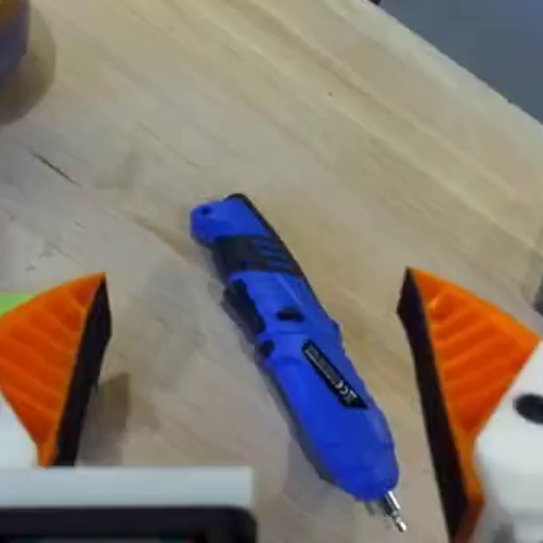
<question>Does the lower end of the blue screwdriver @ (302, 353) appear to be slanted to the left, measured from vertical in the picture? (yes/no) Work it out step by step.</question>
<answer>Ends: lower (402, 531); upper (214, 197)
Result: no</answer>
